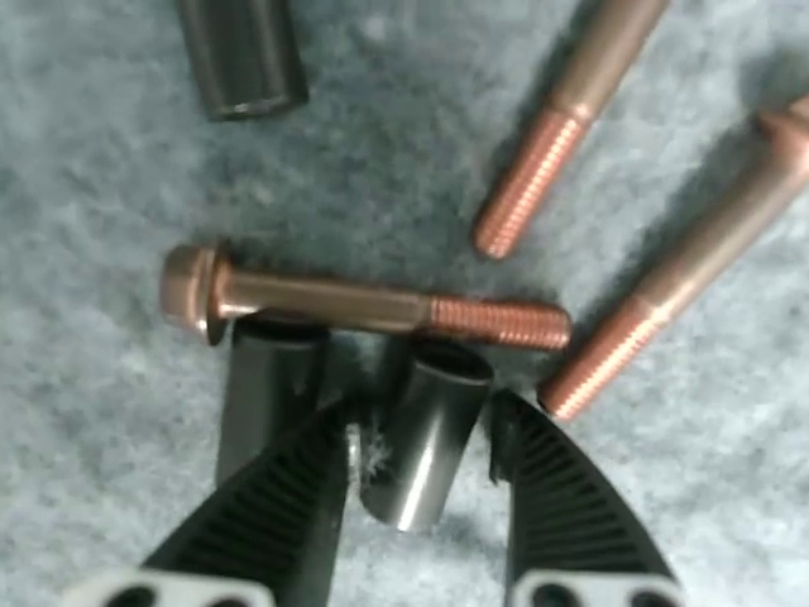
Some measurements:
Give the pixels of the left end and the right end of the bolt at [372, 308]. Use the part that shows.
[159, 285] and [571, 329]
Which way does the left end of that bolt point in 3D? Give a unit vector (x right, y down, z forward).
(-0.99, -0.11, -0.09)
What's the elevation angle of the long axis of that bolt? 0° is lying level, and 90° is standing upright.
2°.
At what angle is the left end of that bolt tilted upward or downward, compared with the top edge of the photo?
Up by 6°.
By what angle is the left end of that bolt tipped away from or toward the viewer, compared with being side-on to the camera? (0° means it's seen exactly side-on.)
Toward by 2°.
